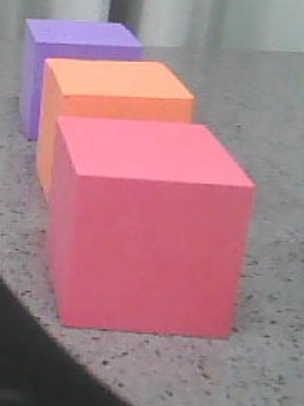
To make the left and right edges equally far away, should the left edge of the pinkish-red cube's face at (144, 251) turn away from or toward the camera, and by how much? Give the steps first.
Normal (right, down, forward): (0.17, 0.43, -0.89)
Result: Turn it away from the camera by 10 deg
